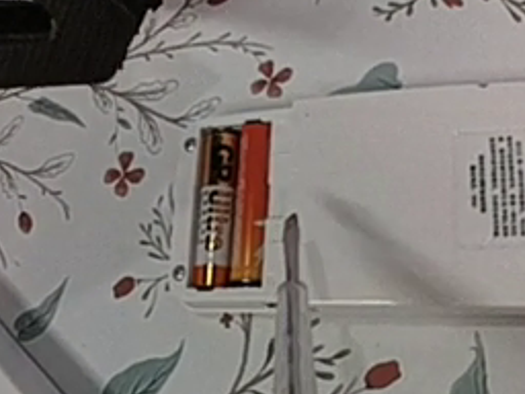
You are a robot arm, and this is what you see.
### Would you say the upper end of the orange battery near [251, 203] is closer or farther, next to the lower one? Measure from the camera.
Farther

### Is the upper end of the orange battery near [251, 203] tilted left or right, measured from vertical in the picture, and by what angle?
3° right

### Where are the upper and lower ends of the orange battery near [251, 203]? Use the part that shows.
[256, 122] and [247, 284]

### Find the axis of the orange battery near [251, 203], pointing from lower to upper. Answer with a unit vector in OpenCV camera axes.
[0.05, -0.96, 0.27]

